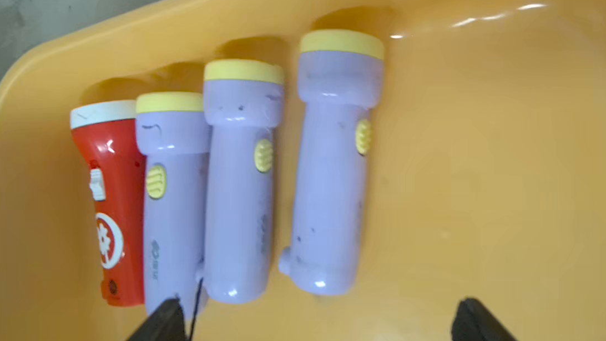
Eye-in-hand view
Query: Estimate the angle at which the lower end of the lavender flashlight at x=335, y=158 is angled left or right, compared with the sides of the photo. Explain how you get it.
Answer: Ends: lower x=322, y=295; upper x=347, y=30
Result: 5° left.
